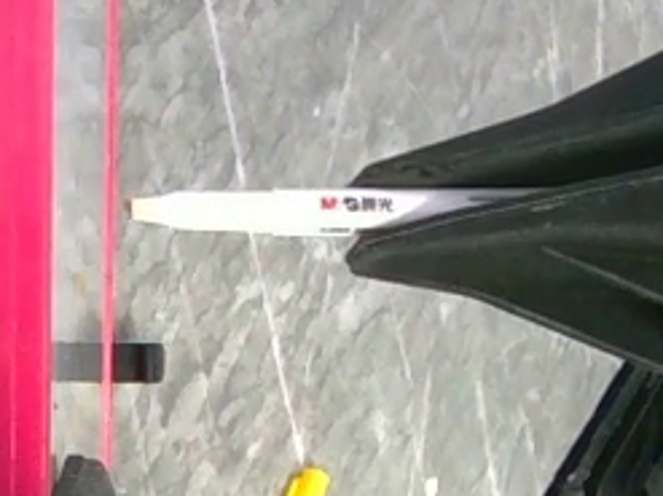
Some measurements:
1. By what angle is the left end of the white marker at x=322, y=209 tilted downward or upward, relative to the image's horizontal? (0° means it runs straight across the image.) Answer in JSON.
{"direction": "down", "degrees": 2}
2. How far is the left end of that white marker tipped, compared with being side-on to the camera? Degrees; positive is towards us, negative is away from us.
10
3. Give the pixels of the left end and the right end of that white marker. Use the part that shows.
x=130, y=215 and x=527, y=203
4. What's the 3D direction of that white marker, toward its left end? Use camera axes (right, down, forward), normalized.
[-0.99, 0.02, -0.17]
